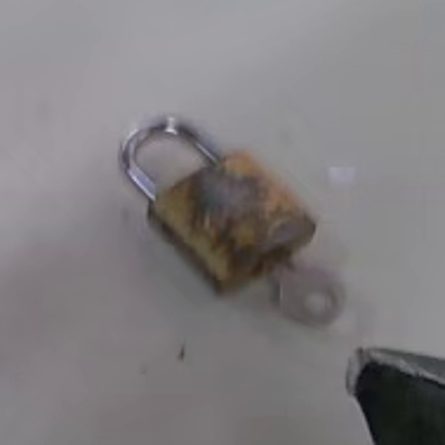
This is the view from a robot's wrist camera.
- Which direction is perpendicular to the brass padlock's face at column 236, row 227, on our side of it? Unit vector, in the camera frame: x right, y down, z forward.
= x=0.08, y=-0.46, z=-0.88
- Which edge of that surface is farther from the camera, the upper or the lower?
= upper
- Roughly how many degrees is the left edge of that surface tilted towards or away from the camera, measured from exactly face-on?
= 6 degrees towards
